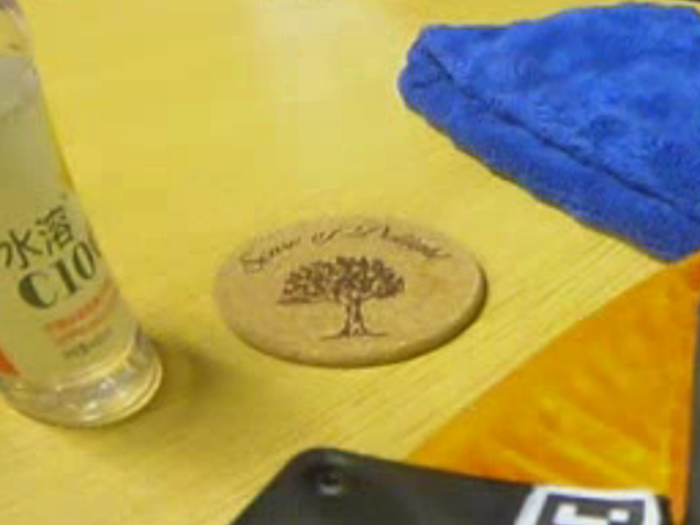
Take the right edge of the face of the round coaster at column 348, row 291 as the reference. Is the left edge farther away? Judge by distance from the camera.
yes
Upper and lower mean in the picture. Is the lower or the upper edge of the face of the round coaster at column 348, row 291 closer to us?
lower
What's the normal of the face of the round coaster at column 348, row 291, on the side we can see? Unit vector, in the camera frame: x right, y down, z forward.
x=-0.16, y=-0.81, z=-0.56
